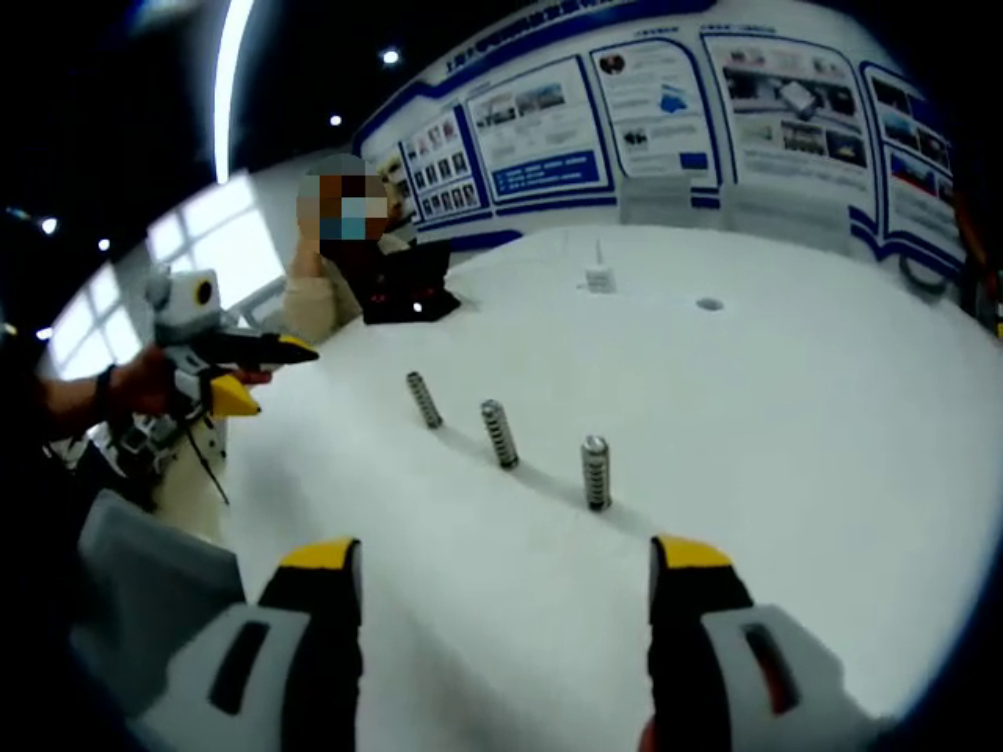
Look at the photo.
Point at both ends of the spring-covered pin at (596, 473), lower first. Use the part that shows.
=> (598, 511) and (594, 435)
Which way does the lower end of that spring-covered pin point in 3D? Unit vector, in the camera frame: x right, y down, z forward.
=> x=0.23, y=0.83, z=0.51
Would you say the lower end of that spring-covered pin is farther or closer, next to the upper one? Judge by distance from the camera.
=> farther
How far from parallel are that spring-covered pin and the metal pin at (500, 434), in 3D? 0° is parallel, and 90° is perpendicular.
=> 1°
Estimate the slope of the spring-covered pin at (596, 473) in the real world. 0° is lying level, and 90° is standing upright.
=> 89°
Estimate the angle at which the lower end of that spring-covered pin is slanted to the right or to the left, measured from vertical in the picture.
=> to the right by 3°
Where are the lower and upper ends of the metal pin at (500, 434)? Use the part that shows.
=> (512, 468) and (488, 400)
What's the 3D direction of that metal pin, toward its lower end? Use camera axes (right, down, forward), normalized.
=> x=0.24, y=0.83, z=0.51
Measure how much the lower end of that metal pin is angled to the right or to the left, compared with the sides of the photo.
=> to the right by 19°
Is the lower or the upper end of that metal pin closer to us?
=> the upper end
